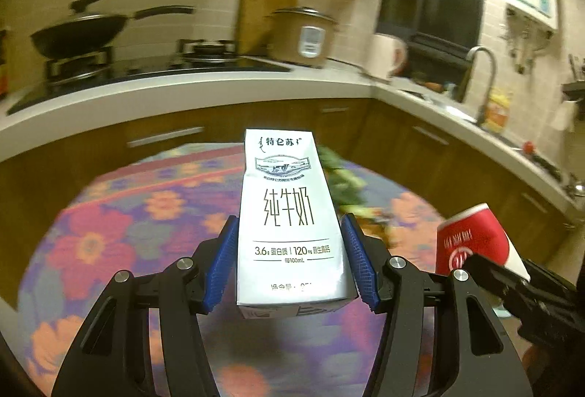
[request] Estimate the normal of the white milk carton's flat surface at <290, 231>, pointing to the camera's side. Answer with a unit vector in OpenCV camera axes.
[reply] [0.09, -0.62, -0.78]
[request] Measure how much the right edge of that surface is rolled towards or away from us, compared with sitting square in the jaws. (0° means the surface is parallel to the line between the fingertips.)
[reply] 4° away
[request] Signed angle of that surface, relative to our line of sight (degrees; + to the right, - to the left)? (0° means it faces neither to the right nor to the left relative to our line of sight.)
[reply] 5
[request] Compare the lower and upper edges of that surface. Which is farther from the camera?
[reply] upper
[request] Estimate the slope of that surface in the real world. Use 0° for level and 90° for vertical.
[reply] 11°
